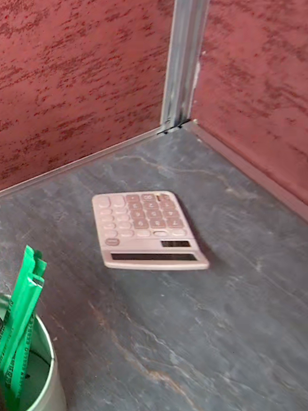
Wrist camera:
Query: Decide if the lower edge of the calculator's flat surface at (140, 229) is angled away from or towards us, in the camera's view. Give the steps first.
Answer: Normal (right, down, forward): (0.08, -0.72, -0.69)
Result: towards
